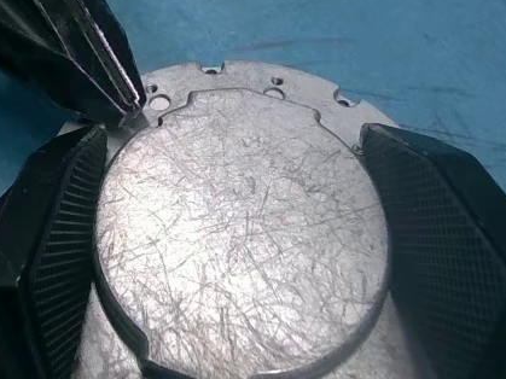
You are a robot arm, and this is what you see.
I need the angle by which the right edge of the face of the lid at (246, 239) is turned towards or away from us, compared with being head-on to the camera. 8 deg away
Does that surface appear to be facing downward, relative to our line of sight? No
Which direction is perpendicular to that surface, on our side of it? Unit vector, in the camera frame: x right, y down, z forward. x=0.14, y=-0.47, z=-0.87
